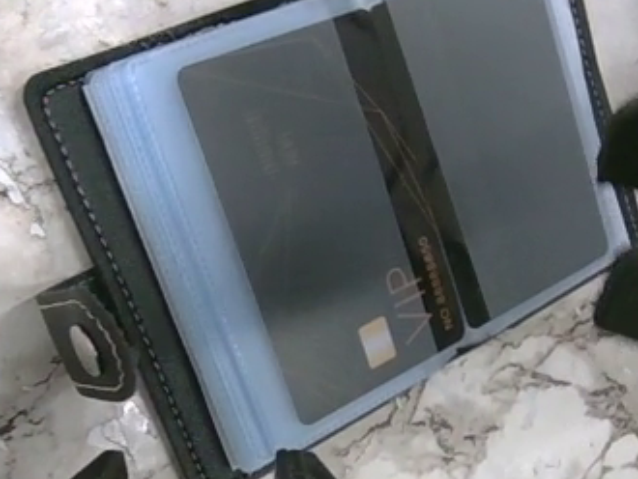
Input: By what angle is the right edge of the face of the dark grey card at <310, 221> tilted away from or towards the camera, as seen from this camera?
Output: away by 30°
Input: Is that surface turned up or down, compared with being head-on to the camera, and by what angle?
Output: up by 4°
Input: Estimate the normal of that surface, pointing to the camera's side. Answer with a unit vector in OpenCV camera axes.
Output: x=0.51, y=-0.04, z=-0.86
